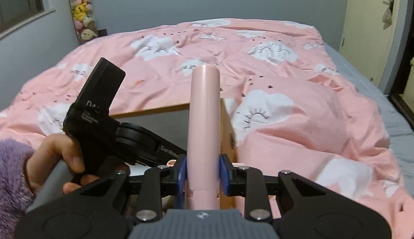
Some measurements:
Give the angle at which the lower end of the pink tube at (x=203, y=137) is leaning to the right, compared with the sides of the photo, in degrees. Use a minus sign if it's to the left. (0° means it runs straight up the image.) -1
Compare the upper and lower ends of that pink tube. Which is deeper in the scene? upper
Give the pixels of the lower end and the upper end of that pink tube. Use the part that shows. (x=202, y=210) and (x=205, y=64)
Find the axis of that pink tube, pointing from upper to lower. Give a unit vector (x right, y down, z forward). (-0.02, 0.91, -0.41)
